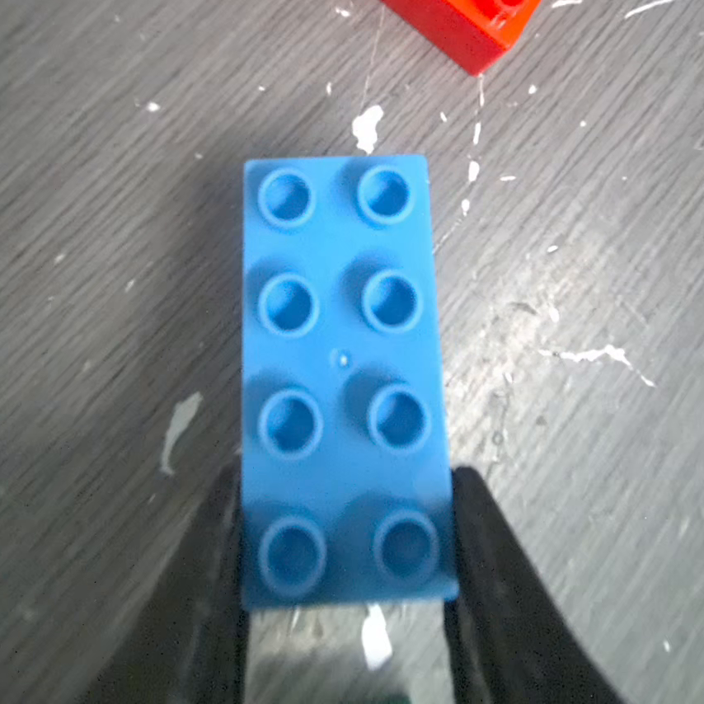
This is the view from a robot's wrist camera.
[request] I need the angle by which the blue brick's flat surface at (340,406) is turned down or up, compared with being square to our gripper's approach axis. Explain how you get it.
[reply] Normal (right, down, forward): (0.08, 0.01, -1.00)
Fingers: (-0.02, -0.67, 0.74)
Result: Up by 41°.
